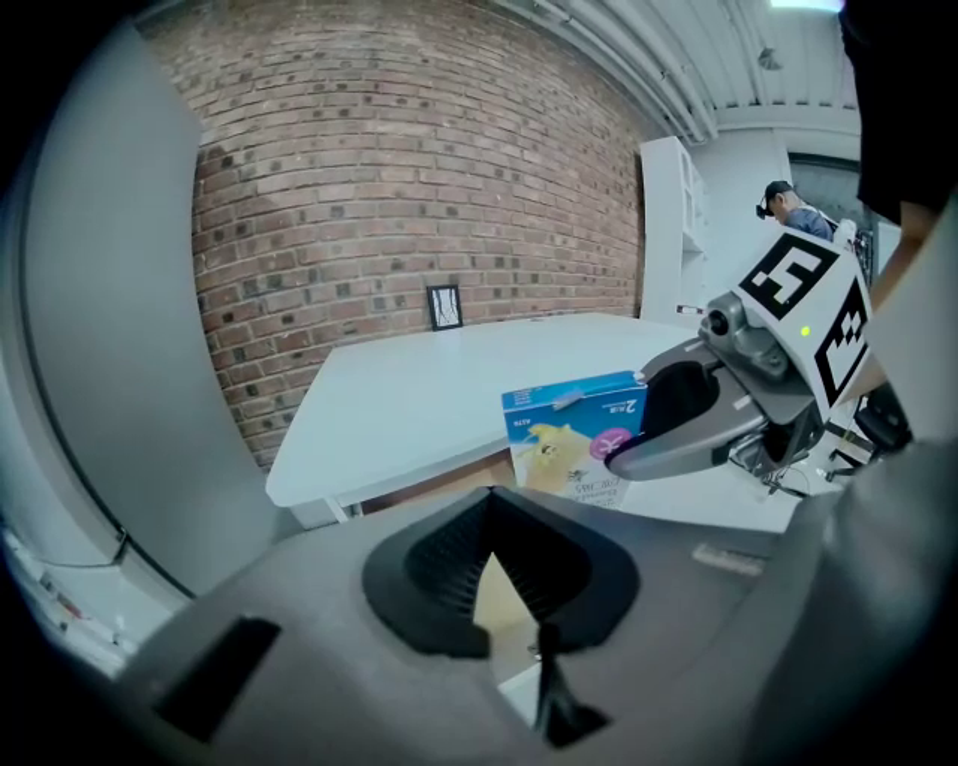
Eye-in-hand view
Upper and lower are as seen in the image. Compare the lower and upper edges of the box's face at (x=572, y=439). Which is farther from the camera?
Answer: The lower edge
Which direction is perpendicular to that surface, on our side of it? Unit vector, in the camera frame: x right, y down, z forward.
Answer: [-0.04, 0.46, -0.89]
